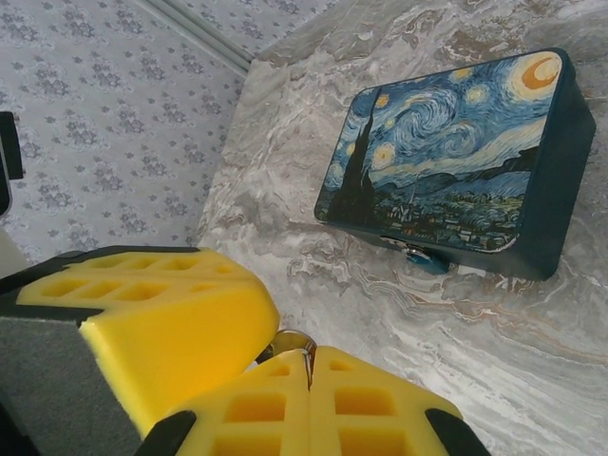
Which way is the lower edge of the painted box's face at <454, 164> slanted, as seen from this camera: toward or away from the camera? toward
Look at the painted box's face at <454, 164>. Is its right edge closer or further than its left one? closer
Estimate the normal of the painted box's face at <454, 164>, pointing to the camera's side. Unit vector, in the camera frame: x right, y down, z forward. [-0.74, -0.31, -0.60]
